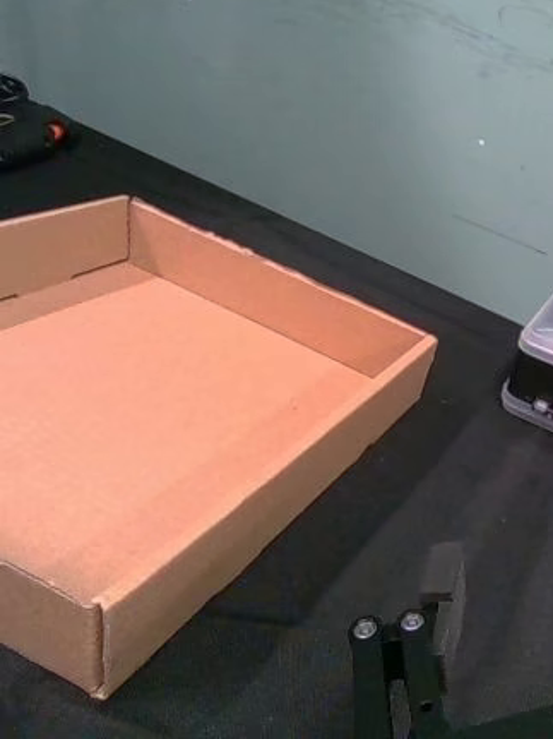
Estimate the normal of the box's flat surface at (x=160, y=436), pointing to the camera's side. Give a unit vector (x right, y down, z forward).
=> (0.12, -0.81, -0.57)
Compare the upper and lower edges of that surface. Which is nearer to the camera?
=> Lower.
